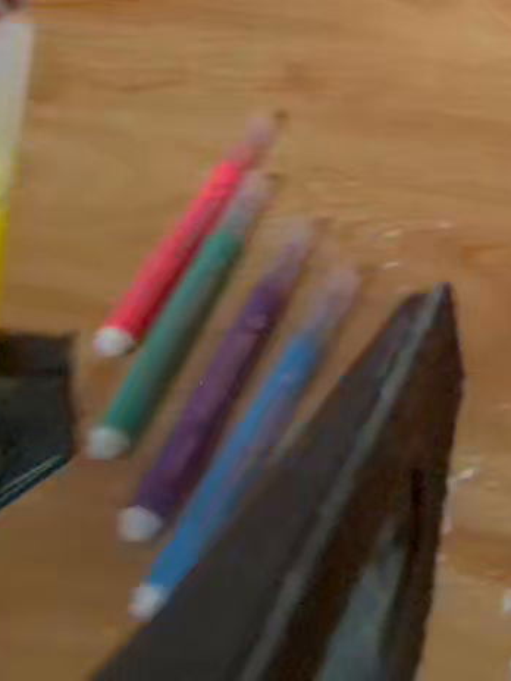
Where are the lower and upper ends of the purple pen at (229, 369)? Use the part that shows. (133, 543) and (311, 222)
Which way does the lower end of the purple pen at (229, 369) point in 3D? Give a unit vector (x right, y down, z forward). [-0.41, 0.78, -0.47]
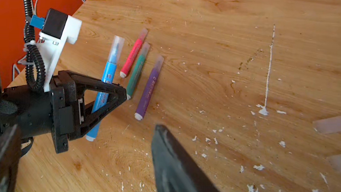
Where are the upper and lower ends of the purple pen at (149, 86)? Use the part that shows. (161, 55) and (137, 119)
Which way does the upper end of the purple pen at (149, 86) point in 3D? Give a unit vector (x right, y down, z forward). [0.31, -0.82, 0.47]
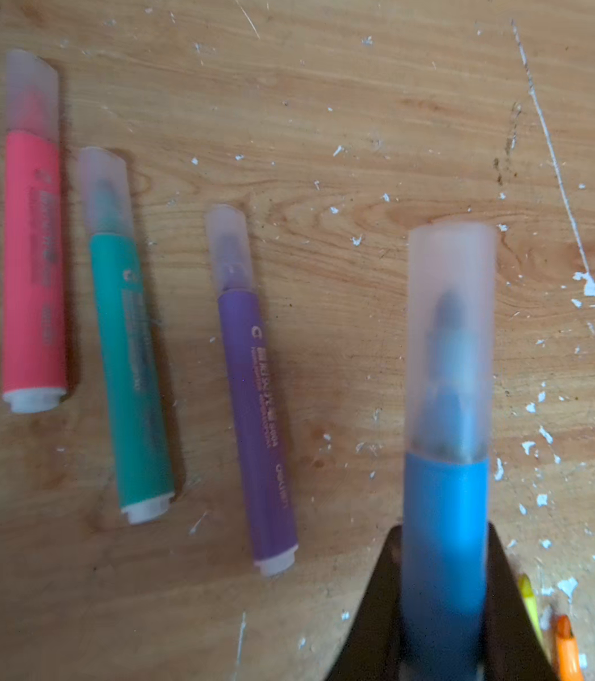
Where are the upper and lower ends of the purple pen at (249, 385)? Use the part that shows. (220, 205) and (280, 572)
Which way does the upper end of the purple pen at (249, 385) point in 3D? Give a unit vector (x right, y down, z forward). [-0.19, -0.95, 0.24]
